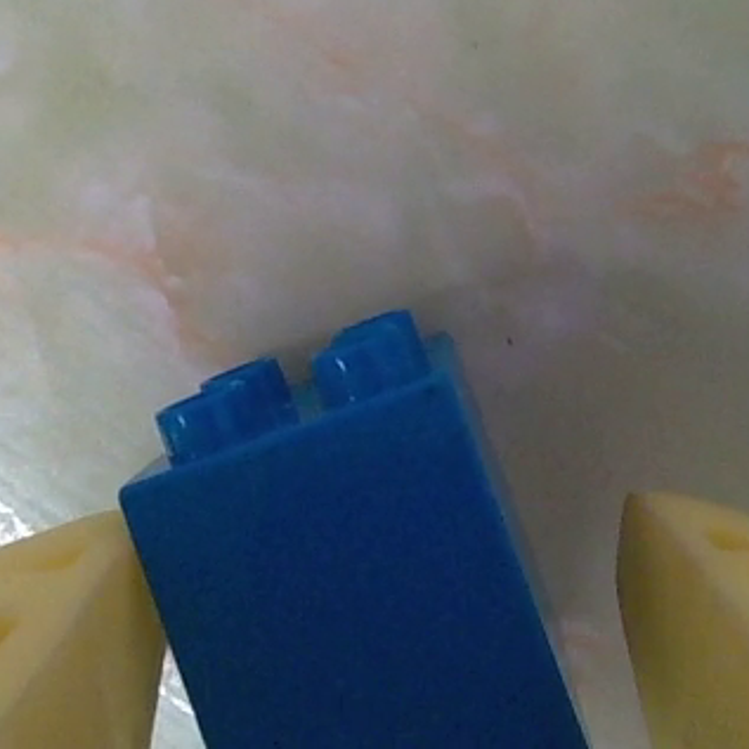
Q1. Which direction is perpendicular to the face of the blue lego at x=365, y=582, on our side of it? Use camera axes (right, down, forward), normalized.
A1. x=-0.06, y=0.17, z=-0.98

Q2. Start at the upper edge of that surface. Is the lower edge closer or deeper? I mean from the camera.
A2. deeper

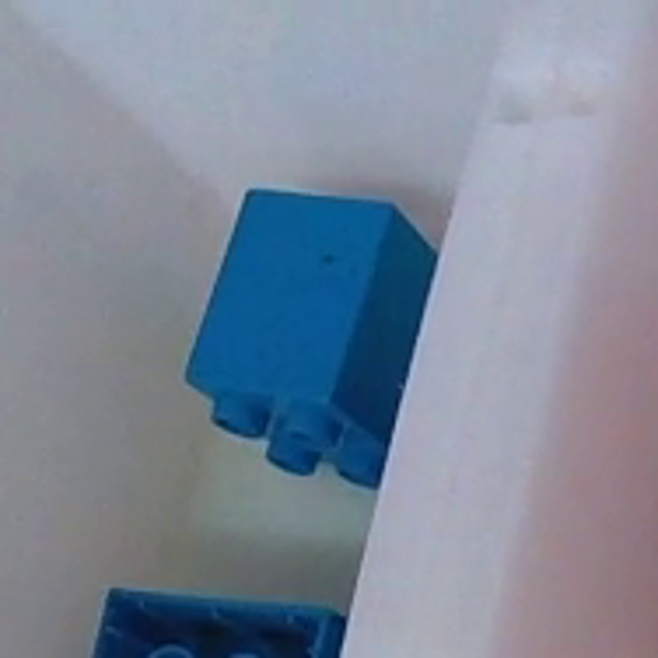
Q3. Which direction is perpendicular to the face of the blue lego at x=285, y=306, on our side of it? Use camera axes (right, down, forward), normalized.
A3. x=-0.54, y=-0.45, z=-0.71

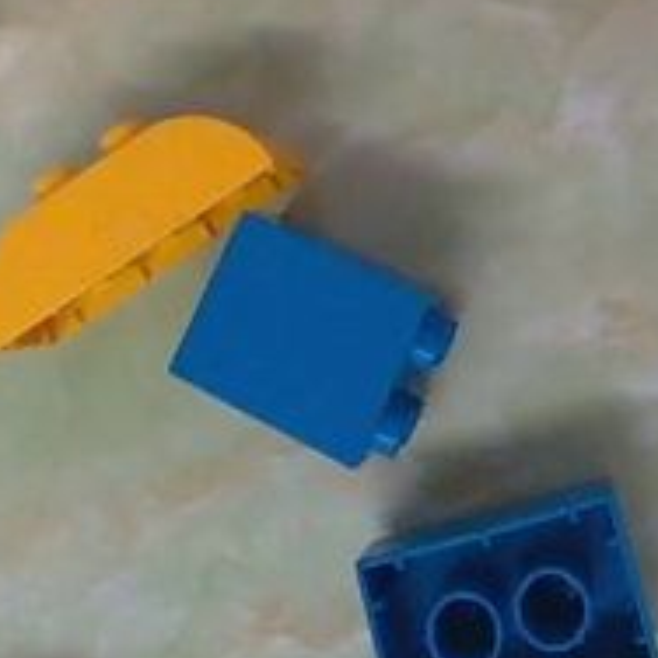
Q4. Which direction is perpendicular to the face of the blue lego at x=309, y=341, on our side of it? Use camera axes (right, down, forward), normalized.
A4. x=-0.18, y=0.06, z=-0.98

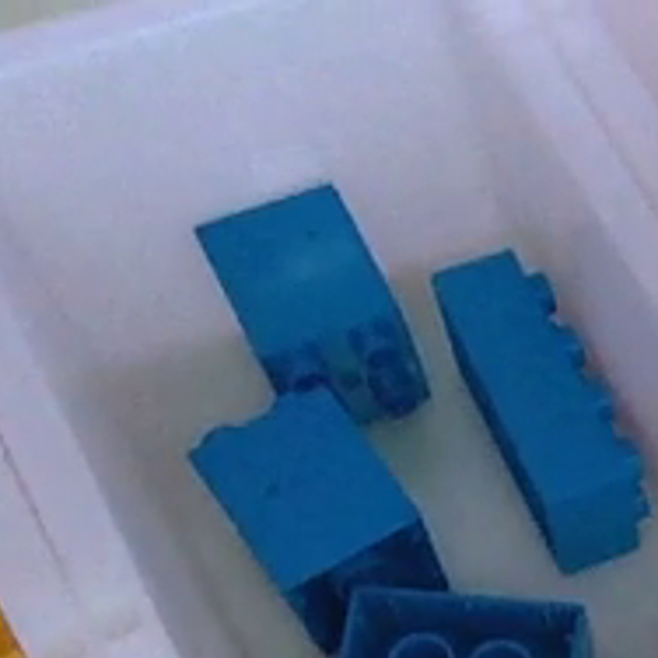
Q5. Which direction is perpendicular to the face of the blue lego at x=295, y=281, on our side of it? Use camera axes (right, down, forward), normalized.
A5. x=-0.22, y=-0.61, z=-0.76

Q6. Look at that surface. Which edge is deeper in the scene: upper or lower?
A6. upper

